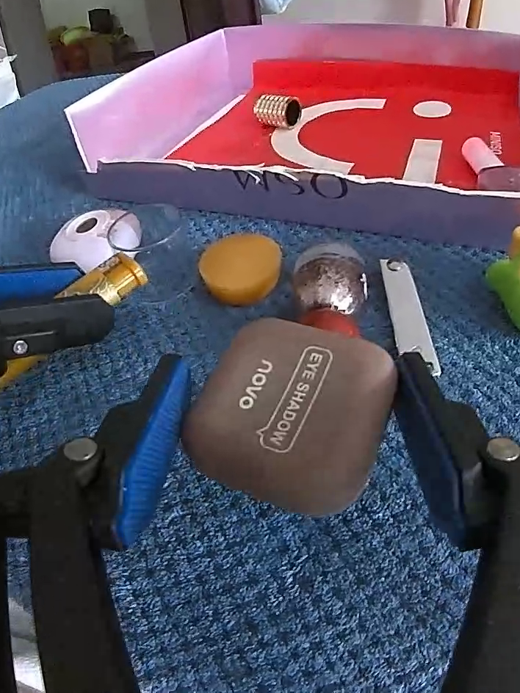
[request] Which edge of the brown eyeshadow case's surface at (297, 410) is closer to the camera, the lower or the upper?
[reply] the lower edge
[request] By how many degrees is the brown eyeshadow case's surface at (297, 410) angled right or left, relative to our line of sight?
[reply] 8 degrees left
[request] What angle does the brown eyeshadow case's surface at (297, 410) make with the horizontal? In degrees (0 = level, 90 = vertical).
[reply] 8 degrees
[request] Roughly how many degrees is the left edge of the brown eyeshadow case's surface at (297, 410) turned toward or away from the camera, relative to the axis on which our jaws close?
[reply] 8 degrees away from the camera
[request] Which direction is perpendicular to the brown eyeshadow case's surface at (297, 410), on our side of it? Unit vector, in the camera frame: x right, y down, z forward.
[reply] (-0.19, -0.52, -0.83)
